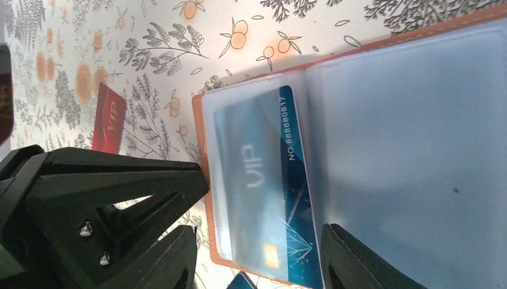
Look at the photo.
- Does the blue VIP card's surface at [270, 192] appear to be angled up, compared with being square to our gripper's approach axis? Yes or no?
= Yes.
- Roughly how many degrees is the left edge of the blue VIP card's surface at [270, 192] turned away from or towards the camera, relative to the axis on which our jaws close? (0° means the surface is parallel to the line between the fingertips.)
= Away by 39 degrees.
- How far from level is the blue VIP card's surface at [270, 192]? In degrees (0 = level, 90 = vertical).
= 4 degrees.
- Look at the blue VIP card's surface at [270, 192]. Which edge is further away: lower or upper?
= Lower.
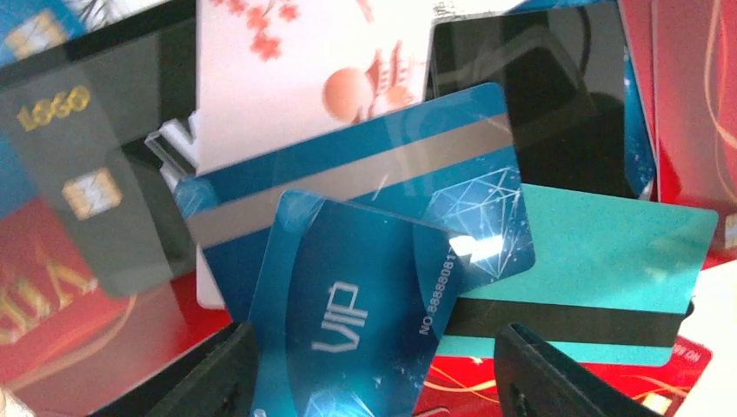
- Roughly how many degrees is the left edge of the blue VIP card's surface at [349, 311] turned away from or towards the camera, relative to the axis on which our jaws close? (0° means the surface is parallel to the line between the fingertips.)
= Towards by 9 degrees.
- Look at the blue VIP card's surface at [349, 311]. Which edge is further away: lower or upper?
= Lower.
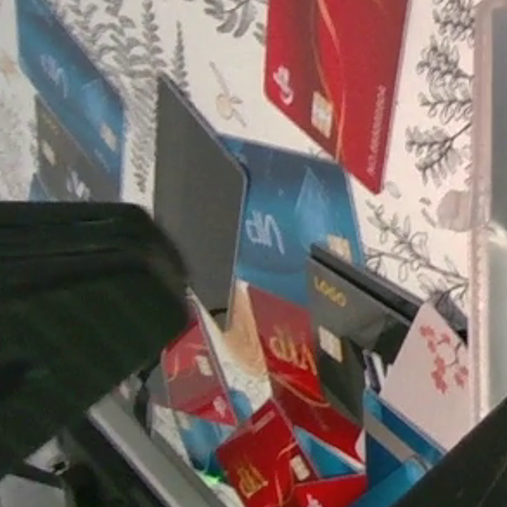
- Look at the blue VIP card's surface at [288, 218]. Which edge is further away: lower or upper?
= Lower.
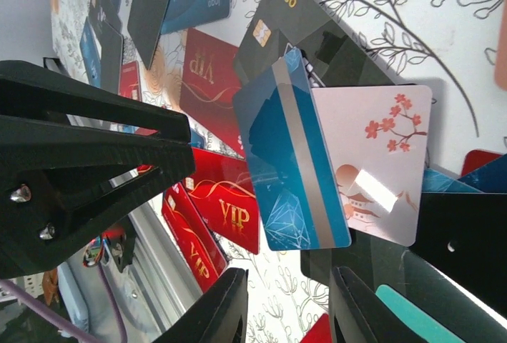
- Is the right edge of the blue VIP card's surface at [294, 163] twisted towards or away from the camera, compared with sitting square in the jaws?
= Towards.
